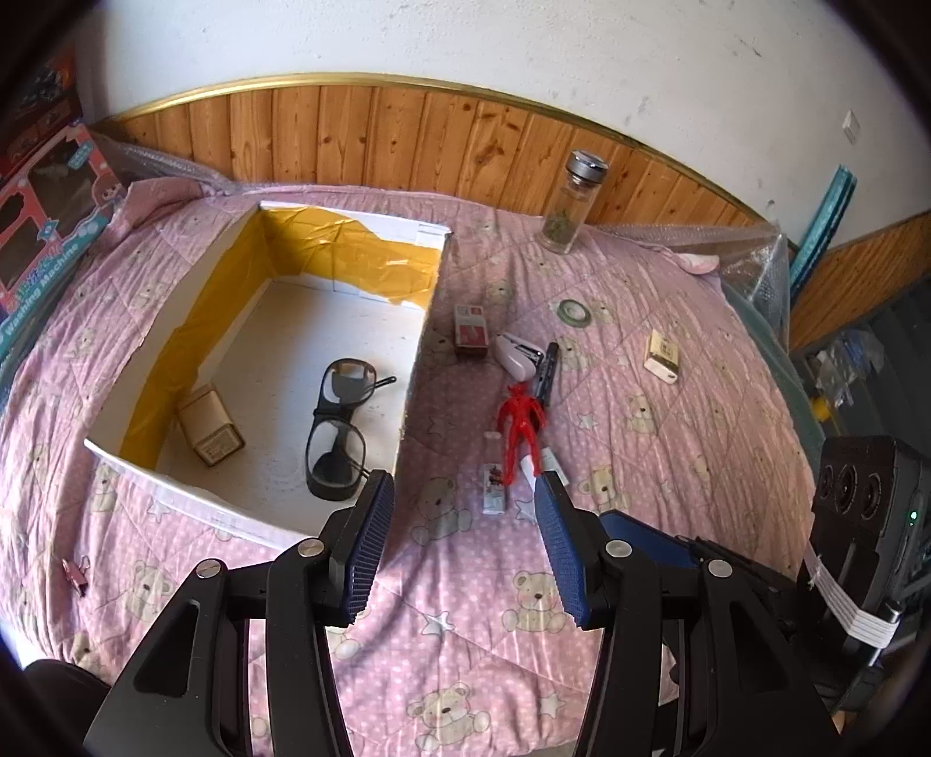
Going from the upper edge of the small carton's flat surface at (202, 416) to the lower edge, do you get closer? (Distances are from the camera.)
Yes.

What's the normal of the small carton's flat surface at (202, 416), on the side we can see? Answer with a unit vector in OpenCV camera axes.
[0.25, -0.56, -0.79]

